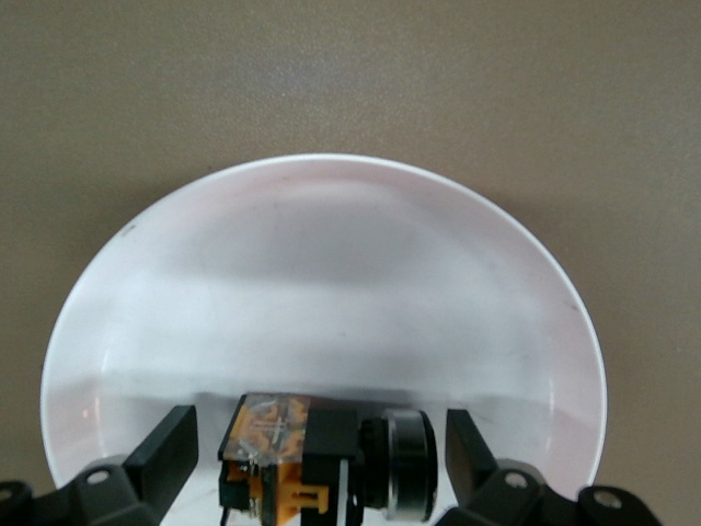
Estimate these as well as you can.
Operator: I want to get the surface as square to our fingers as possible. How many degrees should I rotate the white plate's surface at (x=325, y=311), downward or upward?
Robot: turn it 8 deg up
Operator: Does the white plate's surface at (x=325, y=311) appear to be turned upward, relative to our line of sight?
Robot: no
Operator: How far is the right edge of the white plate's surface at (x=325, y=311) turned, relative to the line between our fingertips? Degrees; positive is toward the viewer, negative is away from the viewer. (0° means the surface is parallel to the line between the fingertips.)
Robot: -1
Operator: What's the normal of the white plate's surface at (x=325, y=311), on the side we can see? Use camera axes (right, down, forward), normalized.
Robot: [0.02, 0.25, -0.97]
